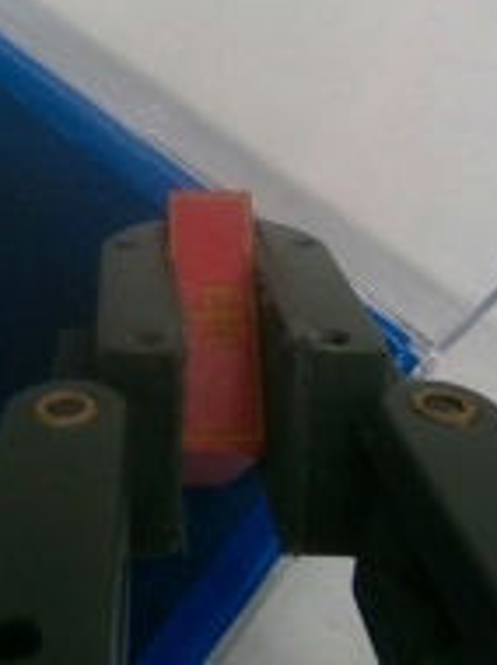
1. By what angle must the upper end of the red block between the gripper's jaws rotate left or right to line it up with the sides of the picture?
Turn it 5° right
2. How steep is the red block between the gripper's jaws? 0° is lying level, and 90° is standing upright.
6°
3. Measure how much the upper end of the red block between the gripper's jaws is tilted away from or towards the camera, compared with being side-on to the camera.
22° away from the camera
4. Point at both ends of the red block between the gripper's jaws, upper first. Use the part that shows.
(208, 191) and (231, 484)
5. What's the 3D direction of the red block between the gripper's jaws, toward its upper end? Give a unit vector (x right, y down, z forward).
x=-0.09, y=-0.93, z=0.36
